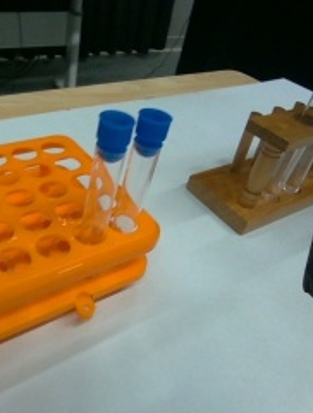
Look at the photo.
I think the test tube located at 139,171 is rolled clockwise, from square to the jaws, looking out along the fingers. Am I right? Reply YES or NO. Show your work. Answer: Ends: lower 120,231; upper 159,109
Axis, upper to lower (right, down, forward): x=-0.28, y=0.73, z=0.62
Fingers: x=-0.15, y=-0.30, z=0.94
Result: YES
